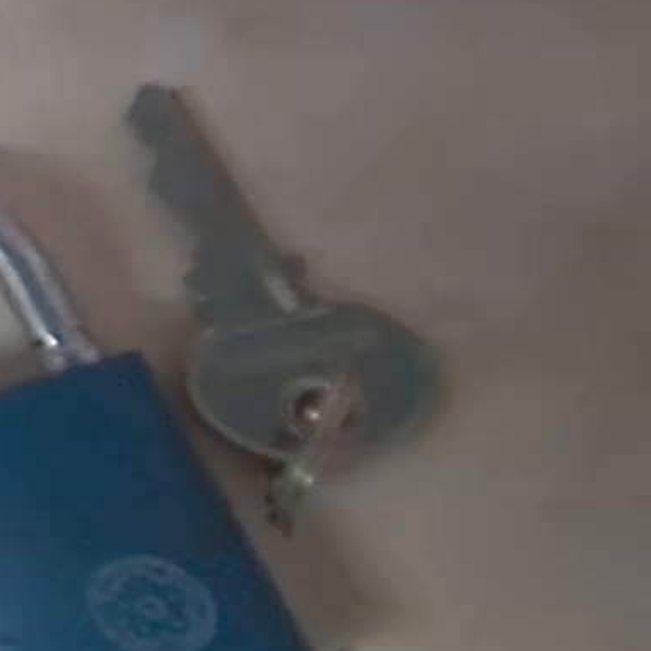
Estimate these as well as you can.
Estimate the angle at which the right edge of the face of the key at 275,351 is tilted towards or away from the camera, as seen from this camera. away from the camera by 3 degrees
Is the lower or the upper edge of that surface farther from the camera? the upper edge
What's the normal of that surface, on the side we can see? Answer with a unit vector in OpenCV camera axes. [0.07, -0.16, -0.98]
